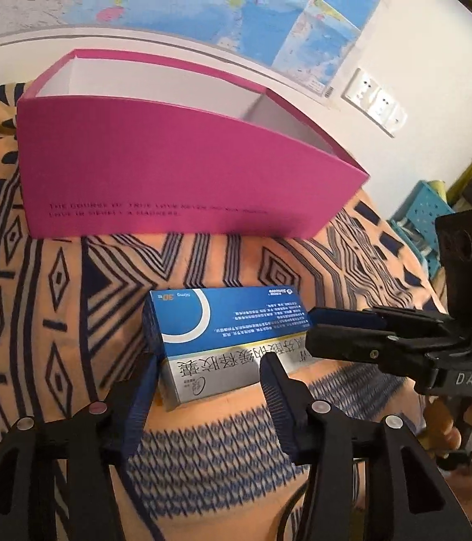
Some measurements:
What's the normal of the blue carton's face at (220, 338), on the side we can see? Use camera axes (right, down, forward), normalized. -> x=0.42, y=-0.58, z=-0.70
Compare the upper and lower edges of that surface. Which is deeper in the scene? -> The upper edge
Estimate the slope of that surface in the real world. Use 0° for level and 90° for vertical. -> 2°
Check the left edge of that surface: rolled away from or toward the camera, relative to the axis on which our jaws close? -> Toward the camera
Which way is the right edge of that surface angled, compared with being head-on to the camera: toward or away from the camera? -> Away from the camera
